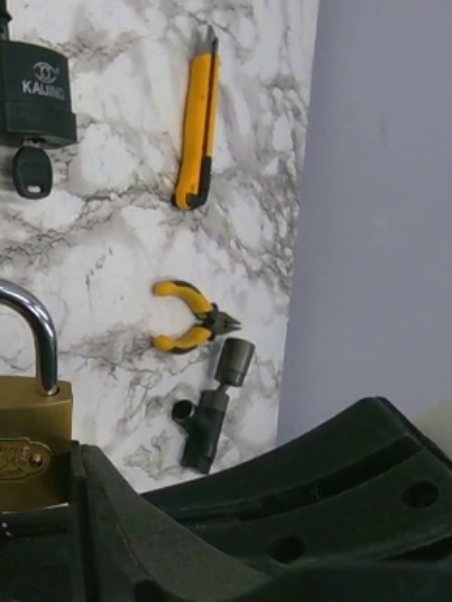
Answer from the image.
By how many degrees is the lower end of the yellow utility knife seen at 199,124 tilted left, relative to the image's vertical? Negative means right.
6

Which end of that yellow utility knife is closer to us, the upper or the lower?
lower

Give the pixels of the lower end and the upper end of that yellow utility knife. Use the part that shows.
190,210 and 209,28

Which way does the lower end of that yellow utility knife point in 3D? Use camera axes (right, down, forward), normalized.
[-0.08, 0.98, -0.16]

